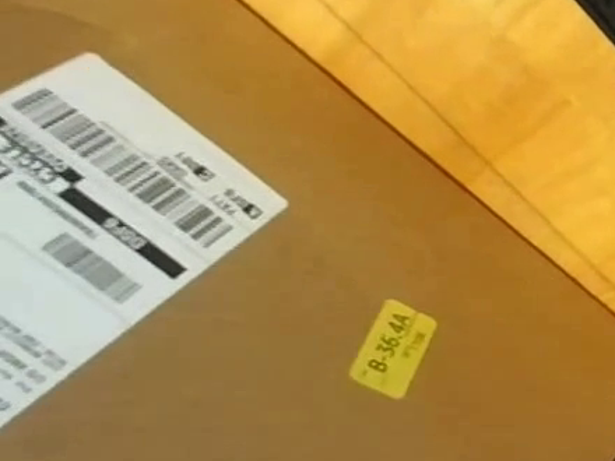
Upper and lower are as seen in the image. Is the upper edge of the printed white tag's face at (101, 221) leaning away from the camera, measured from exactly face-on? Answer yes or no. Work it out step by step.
Normal (right, down, forward): [0.32, -0.52, -0.79]
Result: Yes.
